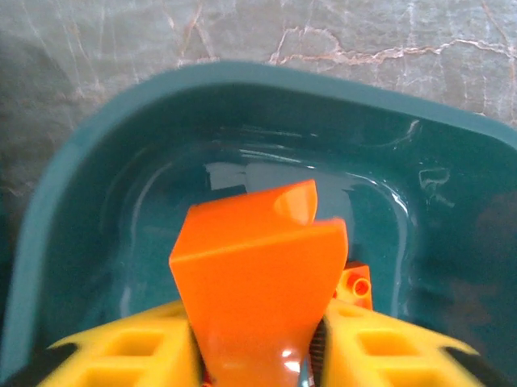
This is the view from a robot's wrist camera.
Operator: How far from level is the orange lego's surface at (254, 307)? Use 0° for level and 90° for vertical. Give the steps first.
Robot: Normal (right, down, forward): [0.10, 0.37, -0.92]
Up: [0.25, 0.00, -0.97]
Result: 23°
